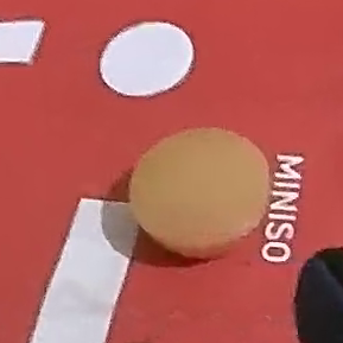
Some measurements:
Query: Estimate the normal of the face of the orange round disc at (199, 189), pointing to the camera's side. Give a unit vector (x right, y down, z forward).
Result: x=-0.20, y=-0.52, z=-0.83
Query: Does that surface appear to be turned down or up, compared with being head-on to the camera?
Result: up
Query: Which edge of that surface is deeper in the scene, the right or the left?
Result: left
